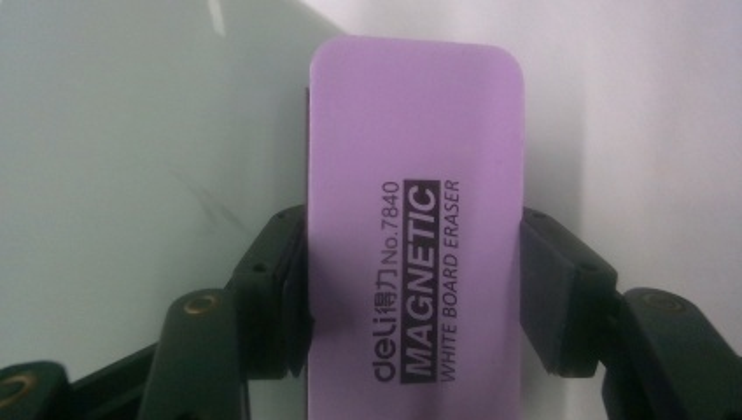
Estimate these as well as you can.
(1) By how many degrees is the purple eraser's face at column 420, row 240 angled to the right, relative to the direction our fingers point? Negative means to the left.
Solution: 6
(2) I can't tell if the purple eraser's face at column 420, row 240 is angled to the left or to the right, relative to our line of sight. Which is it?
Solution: Right
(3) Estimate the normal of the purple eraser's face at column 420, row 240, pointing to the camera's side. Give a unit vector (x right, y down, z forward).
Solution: (0.09, -0.05, -0.99)
